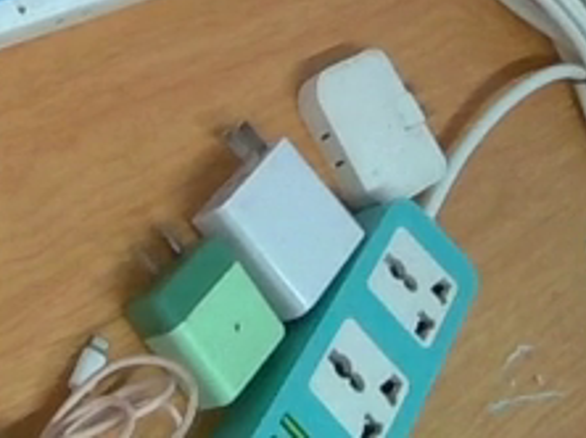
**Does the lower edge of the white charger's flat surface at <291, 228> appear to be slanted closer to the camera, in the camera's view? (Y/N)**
Y

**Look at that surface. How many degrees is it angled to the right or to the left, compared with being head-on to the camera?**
to the right by 34°

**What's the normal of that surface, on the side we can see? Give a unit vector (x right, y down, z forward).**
[0.54, -0.26, -0.80]

